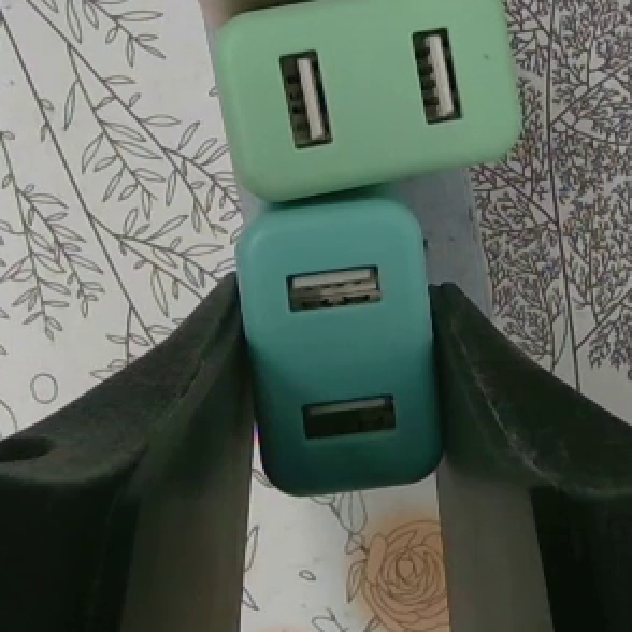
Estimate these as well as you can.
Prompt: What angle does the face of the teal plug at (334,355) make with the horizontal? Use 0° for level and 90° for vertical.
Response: 4 degrees

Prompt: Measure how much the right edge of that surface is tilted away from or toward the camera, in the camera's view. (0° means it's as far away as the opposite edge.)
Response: Away by 2 degrees

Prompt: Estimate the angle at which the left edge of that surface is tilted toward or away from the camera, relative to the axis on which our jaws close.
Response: Toward by 3 degrees

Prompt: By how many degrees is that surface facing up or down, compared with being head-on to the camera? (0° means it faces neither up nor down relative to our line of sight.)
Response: Down by 17 degrees

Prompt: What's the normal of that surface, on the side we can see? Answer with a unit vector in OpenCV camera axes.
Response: (0.01, 0.25, -0.97)

